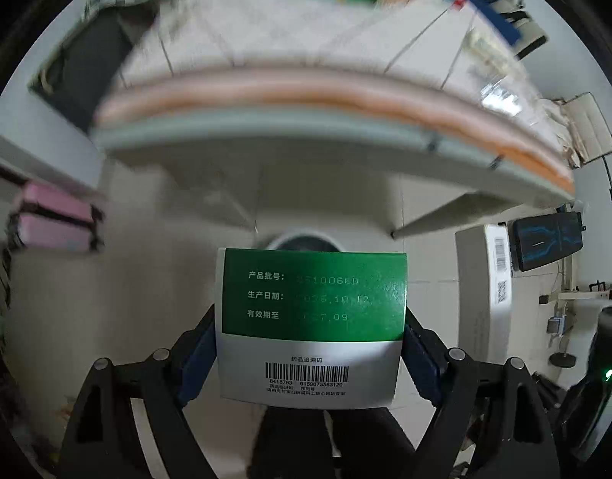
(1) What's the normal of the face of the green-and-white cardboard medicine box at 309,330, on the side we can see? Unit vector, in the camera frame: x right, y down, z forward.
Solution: (-0.04, -0.14, -0.99)
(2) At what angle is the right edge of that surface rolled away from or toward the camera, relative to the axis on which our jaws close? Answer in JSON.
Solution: {"direction": "toward", "degrees": 2}
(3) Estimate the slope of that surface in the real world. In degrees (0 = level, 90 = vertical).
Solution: 6 degrees
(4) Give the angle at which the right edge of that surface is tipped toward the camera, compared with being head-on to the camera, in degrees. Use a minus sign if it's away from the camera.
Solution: 1
